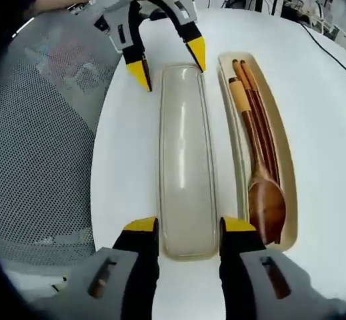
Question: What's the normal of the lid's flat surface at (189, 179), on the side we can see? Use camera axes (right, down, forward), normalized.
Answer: (-0.15, -0.24, -0.96)

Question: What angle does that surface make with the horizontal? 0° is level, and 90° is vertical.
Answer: 6 deg

